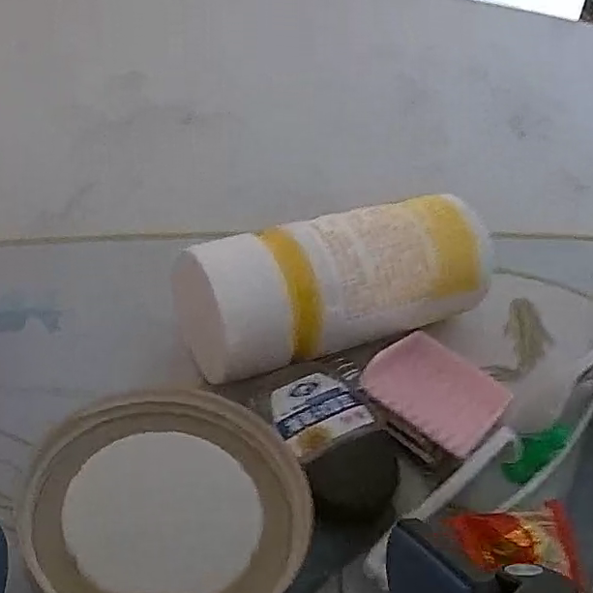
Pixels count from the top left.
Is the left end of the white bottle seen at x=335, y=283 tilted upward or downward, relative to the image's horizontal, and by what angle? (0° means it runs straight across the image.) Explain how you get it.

Ends: left x=180, y=331; right x=489, y=237
Result: downward by 17°

